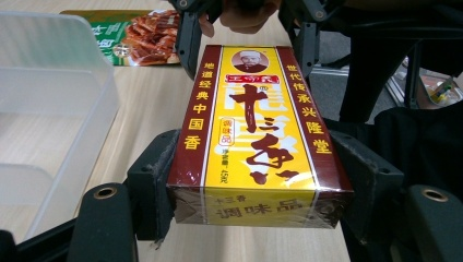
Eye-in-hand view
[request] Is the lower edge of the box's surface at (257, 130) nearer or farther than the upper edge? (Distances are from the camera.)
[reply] nearer
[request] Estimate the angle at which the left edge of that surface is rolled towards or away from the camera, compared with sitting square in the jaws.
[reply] 1 deg towards
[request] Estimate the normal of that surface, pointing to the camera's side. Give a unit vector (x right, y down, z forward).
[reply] x=0.02, y=-0.73, z=-0.68
